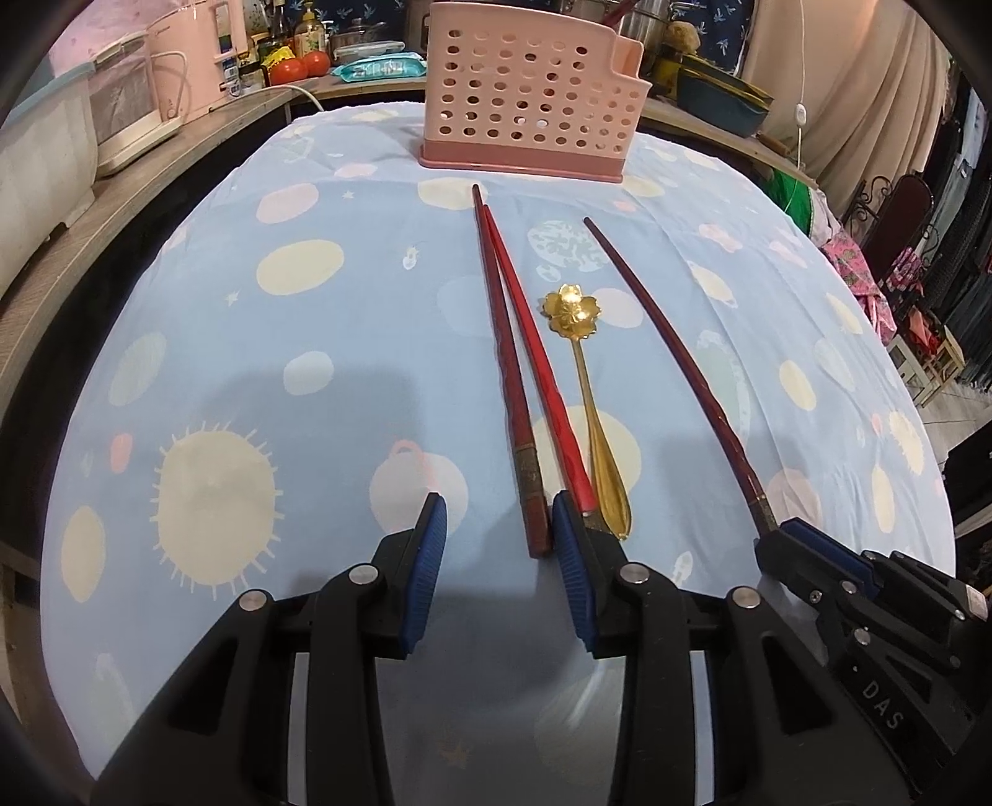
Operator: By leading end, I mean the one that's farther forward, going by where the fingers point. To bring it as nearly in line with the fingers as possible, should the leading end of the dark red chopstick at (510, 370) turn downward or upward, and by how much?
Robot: turn it 44 deg down
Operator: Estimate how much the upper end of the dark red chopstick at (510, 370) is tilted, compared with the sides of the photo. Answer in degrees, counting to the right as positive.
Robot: -10
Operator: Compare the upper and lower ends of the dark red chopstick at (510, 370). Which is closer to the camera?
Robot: lower
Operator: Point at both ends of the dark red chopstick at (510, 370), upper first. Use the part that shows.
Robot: (475, 184) and (542, 557)
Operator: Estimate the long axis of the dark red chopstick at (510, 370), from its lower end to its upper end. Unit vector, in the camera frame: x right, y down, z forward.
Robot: (-0.12, -0.85, 0.51)
